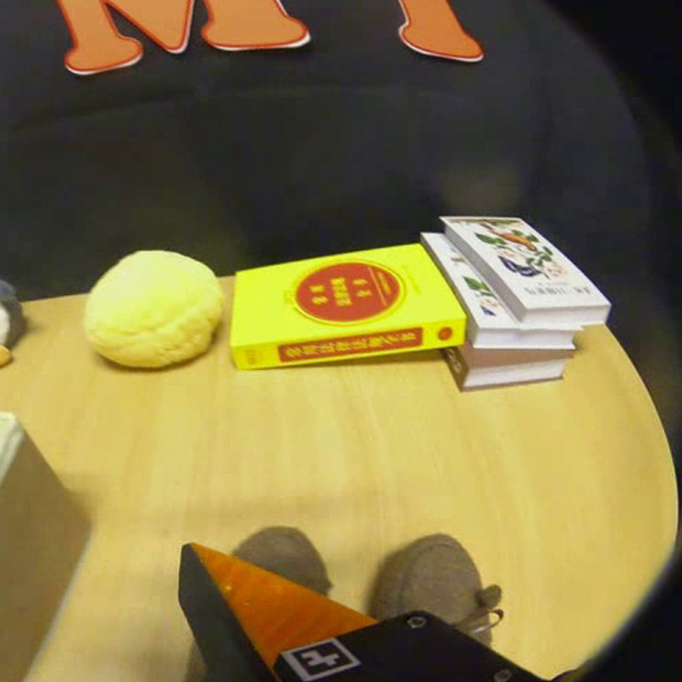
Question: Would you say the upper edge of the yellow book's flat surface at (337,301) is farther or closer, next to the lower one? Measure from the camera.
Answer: farther

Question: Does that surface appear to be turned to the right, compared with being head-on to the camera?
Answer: nope

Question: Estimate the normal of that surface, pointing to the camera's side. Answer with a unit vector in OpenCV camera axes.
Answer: (-0.07, -0.75, -0.65)

